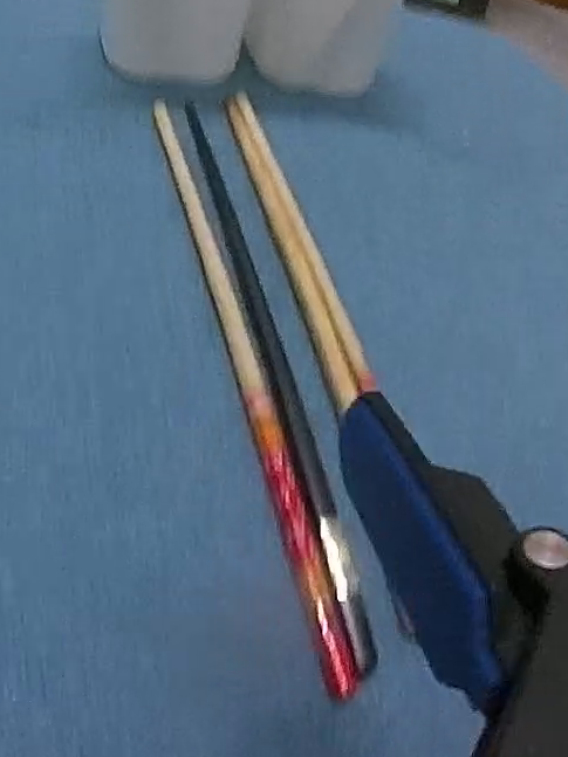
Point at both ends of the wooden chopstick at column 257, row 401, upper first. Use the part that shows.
column 154, row 103 and column 346, row 699

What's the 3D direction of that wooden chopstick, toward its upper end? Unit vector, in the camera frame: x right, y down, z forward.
[-0.29, -0.79, 0.53]

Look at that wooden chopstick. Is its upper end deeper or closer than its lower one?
Deeper

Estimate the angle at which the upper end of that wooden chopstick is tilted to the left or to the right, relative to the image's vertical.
Left by 18°

